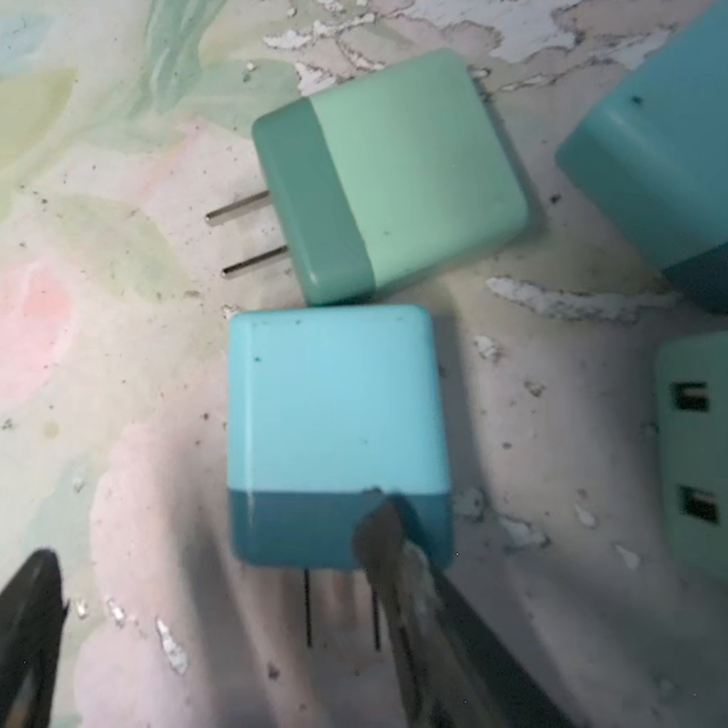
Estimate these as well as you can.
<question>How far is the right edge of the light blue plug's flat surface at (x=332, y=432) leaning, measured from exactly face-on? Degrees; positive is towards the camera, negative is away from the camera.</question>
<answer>-1</answer>
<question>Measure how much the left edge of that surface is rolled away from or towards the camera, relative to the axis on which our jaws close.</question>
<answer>11 degrees away from the camera</answer>
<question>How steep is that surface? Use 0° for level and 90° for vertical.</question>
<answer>2 degrees</answer>
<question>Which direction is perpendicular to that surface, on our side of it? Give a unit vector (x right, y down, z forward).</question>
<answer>x=0.07, y=-0.07, z=-1.00</answer>
